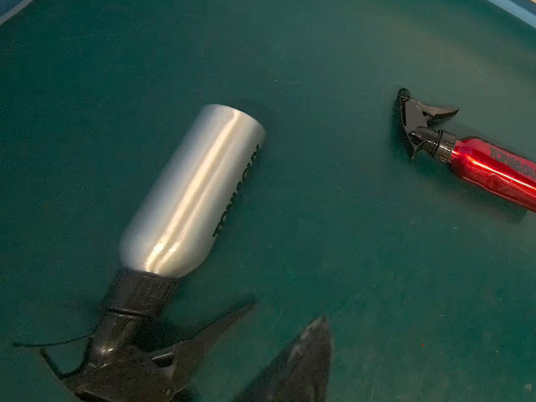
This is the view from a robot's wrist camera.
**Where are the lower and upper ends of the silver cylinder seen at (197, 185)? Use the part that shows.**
(155, 274) and (234, 108)

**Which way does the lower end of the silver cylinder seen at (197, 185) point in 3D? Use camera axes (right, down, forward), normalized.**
[-0.29, 0.93, -0.22]

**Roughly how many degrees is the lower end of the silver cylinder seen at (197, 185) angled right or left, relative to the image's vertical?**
Left by 25°

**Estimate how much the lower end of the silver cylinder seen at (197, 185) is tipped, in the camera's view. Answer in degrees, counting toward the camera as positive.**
13

